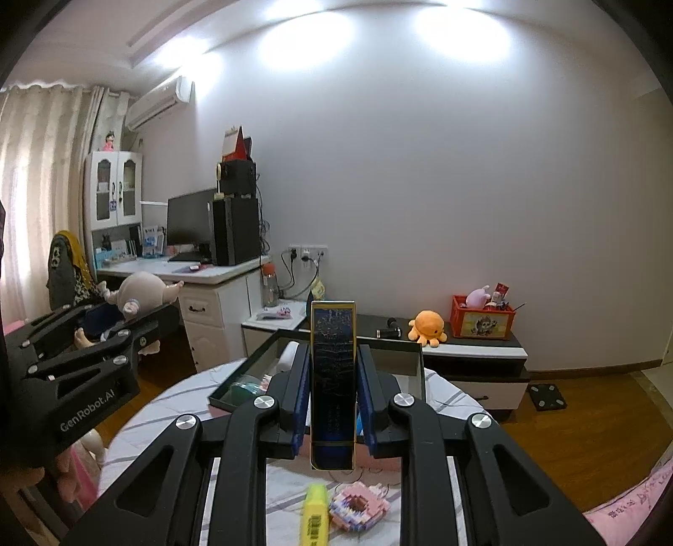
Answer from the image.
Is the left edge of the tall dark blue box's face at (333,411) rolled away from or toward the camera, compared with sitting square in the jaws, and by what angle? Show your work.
Normal (right, down, forward): (0.04, -0.31, -0.95)
Line between the fingertips: (1.00, 0.00, 0.02)
Result: toward by 1°
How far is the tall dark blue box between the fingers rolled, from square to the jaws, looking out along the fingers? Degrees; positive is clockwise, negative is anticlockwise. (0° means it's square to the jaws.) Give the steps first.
Ends: upper (336,300); lower (331,470)
Axis, lower to upper (right, down, forward): (0.02, -0.96, 0.29)
Fingers: (-0.02, -0.20, 0.98)
Result: 2
